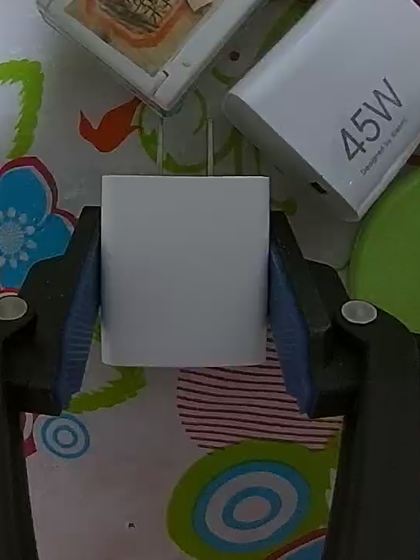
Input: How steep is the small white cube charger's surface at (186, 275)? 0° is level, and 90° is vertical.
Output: 0°
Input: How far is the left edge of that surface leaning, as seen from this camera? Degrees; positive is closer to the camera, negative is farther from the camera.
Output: 2
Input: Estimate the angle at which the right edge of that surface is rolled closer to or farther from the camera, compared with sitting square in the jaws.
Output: 0°
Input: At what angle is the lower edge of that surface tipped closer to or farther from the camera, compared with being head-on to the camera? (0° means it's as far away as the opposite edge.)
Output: farther by 8°
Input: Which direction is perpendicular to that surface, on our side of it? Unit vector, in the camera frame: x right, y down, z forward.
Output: x=0.09, y=0.15, z=-0.99
